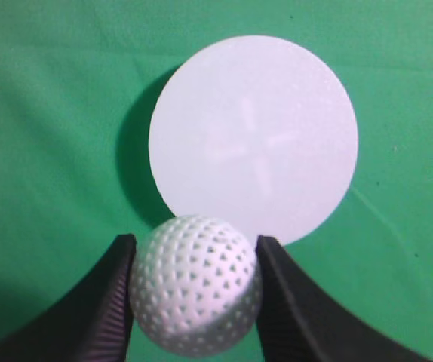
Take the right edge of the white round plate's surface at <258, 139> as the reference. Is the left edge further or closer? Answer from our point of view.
closer
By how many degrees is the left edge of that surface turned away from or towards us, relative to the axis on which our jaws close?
towards us by 1°
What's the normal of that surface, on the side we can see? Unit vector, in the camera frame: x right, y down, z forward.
[0.09, 0.12, -0.99]
